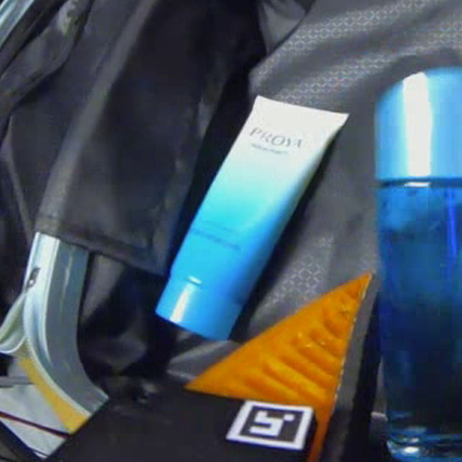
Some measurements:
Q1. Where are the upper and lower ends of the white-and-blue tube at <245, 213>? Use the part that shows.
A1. <309, 96> and <189, 332>

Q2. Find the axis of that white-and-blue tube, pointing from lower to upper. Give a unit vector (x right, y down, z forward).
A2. [0.41, -0.88, 0.25]

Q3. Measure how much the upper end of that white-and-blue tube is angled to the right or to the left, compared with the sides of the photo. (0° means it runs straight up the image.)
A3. 27 degrees right.

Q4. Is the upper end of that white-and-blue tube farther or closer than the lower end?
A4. Farther.

